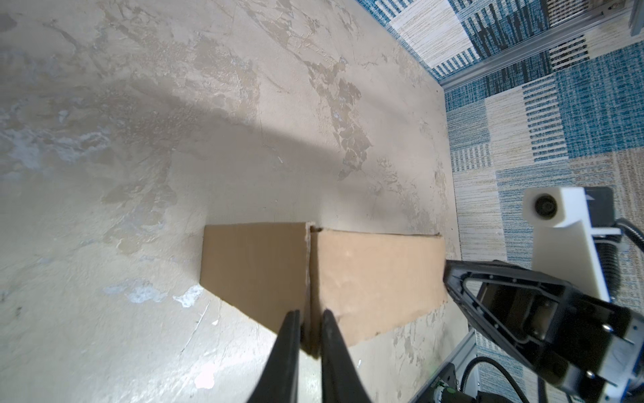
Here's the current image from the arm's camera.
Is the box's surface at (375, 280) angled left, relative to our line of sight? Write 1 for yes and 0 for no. 0
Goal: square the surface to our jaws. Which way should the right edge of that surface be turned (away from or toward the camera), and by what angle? turn it toward the camera by 42°
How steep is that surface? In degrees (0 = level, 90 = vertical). 3°
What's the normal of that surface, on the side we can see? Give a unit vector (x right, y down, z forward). [0.72, -0.07, -0.69]
